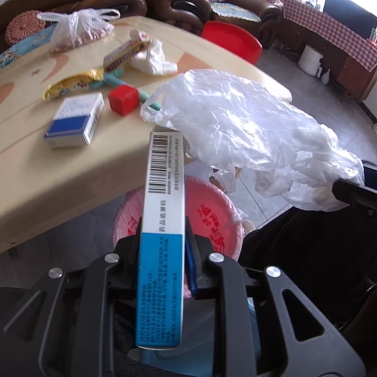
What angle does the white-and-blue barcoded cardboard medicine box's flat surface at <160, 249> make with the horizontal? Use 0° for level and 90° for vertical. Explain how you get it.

Normal (right, down, forward): [0.11, -0.47, -0.88]
Up: [0.10, -0.45, -0.89]
Result: 2 degrees

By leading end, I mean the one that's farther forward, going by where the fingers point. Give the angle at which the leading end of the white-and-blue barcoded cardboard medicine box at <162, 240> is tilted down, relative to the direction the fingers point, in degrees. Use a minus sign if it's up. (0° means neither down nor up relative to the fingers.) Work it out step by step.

Ends: upper <165, 129>; lower <159, 349>
Axis, lower to upper (right, down, forward): [-0.04, -0.88, 0.47]
Fingers: [-0.13, -0.32, 0.94]
Result: -43

